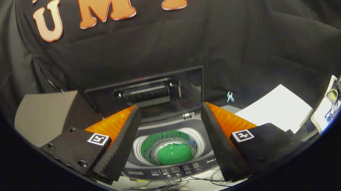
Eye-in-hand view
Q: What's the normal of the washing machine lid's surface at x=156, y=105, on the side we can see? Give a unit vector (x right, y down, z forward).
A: (0.22, 0.65, -0.73)
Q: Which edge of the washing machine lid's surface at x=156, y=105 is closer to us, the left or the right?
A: The left edge
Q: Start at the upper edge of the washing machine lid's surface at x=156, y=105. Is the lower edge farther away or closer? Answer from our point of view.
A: Farther away
